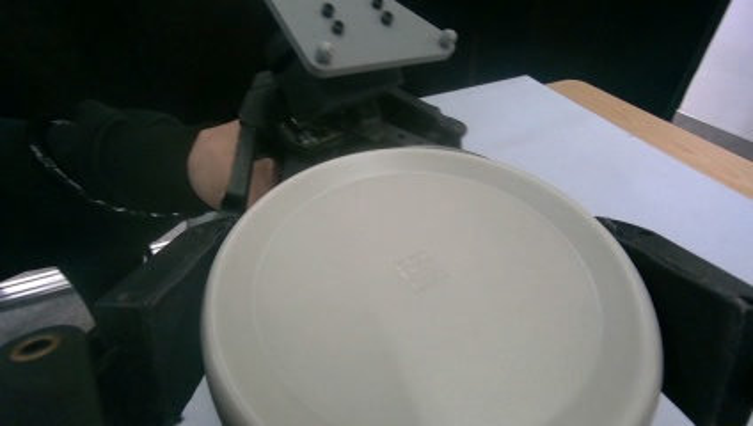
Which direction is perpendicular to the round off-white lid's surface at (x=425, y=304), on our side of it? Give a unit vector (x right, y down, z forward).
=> [0.01, -0.67, -0.75]
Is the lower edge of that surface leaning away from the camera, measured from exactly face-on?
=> no
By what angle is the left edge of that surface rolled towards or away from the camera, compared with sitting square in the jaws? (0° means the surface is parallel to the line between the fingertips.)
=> 0°
